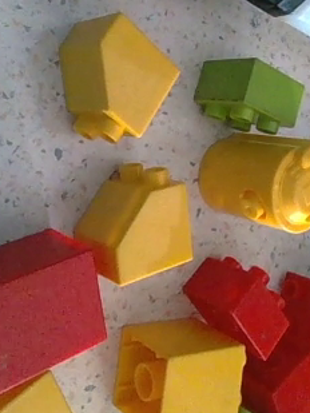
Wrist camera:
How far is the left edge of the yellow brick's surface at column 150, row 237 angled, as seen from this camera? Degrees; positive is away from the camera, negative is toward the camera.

-35

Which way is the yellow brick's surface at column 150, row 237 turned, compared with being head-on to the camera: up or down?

down

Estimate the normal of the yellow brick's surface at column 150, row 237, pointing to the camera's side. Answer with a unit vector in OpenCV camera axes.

(0.57, 0.15, -0.81)

